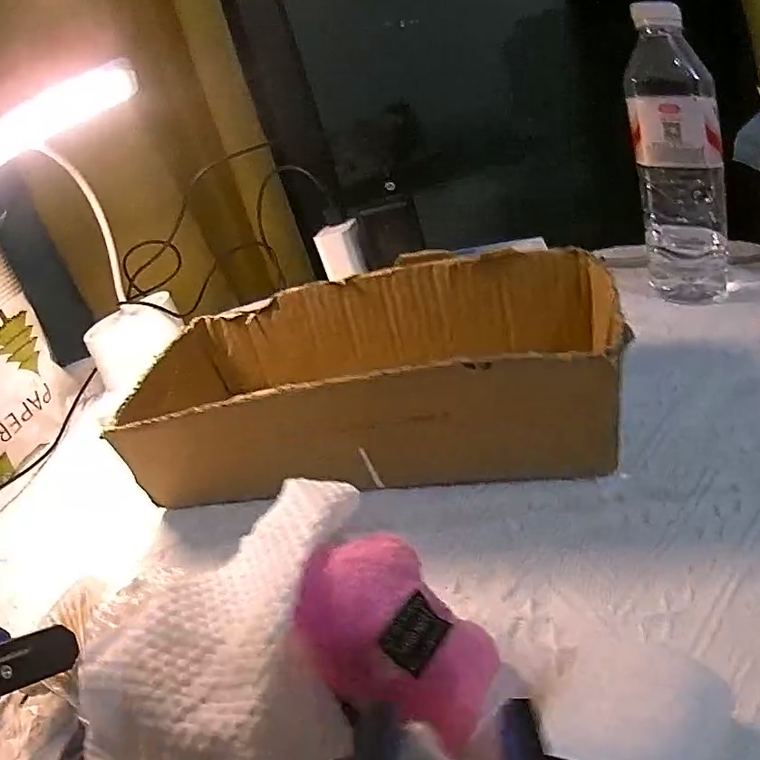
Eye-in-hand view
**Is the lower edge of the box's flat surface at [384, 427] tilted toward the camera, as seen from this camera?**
no

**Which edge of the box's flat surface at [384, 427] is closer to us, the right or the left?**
the right edge

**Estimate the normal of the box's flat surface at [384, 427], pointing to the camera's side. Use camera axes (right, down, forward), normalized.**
[-0.18, 0.64, -0.74]

